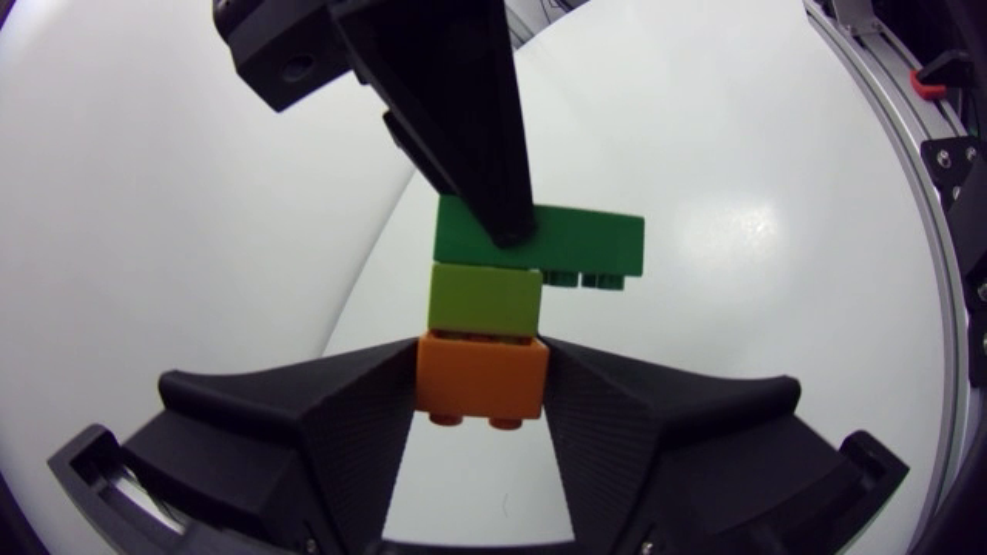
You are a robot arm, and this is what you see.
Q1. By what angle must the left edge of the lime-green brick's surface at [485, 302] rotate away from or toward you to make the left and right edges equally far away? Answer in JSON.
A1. {"turn": "away", "degrees": 2}

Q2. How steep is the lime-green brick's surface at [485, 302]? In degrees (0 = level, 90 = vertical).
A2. 56°

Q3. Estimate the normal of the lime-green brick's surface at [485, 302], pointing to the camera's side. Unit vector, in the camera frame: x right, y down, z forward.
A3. [0.05, 0.00, -1.00]

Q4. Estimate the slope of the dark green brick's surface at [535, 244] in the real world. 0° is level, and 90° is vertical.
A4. 56°

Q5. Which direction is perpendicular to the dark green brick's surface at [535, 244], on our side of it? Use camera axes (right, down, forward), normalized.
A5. [0.05, -0.02, -1.00]

